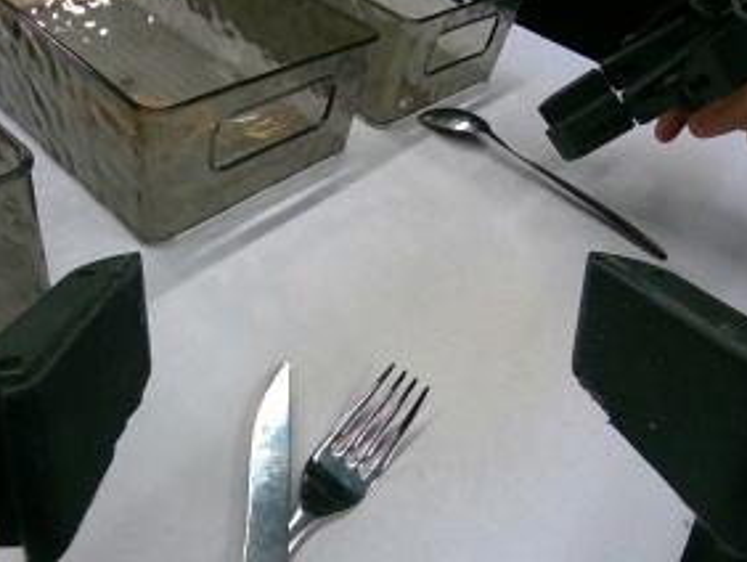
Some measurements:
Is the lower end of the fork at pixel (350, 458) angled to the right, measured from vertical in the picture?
Nope
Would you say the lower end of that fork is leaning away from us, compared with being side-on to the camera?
Nope
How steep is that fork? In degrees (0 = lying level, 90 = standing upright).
2 degrees
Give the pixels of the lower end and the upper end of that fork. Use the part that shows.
(285, 548) and (411, 376)
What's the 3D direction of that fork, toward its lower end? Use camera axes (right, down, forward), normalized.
[-0.50, 0.51, -0.70]
